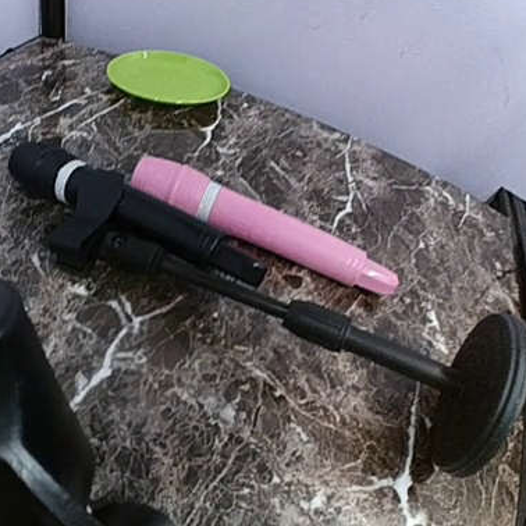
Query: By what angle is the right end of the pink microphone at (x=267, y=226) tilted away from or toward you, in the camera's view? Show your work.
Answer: Ends: right (x=395, y=291); left (x=135, y=169)
Axis, left to right (right, down, forward): (0.90, 0.41, 0.10)
Result: away by 5°
